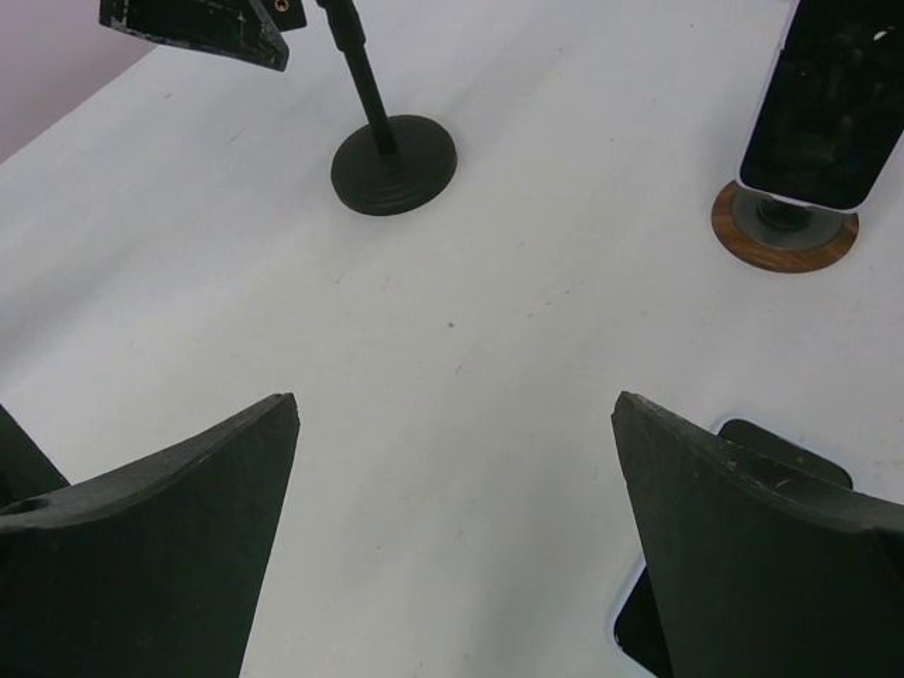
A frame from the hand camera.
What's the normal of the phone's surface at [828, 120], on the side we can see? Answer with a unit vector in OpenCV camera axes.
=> (-0.56, 0.60, -0.58)
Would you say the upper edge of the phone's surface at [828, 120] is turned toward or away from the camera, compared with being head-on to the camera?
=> toward
